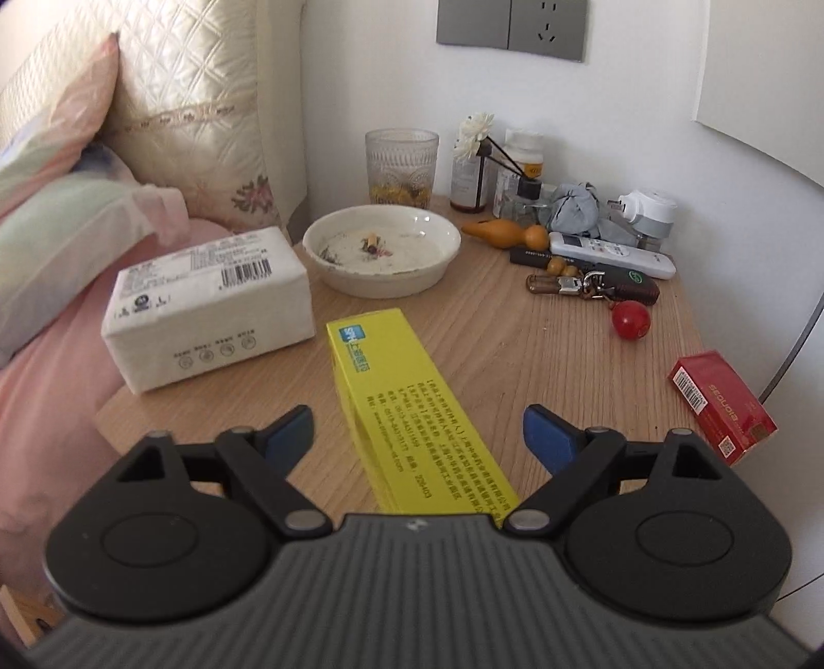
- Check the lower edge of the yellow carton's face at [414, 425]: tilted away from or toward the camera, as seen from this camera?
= Toward the camera.
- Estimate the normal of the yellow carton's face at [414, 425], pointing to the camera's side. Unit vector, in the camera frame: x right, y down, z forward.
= [-0.03, -0.74, -0.67]
